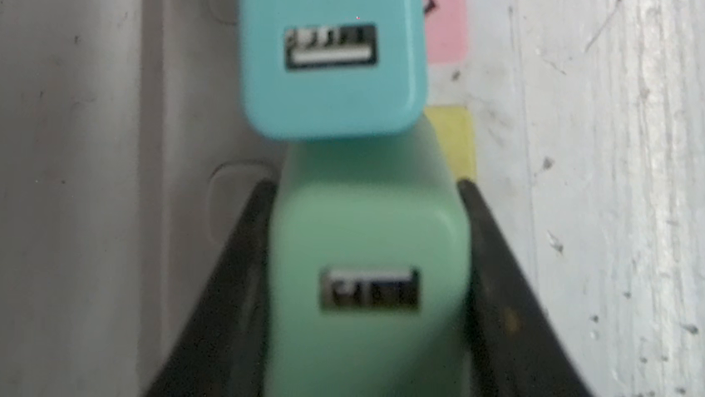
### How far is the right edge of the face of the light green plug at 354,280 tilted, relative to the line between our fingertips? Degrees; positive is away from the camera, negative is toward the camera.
-2

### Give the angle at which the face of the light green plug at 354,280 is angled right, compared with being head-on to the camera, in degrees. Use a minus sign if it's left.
-2

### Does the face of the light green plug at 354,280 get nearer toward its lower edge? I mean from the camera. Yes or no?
No

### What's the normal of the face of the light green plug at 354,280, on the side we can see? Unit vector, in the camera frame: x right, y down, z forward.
(-0.04, 0.41, -0.91)

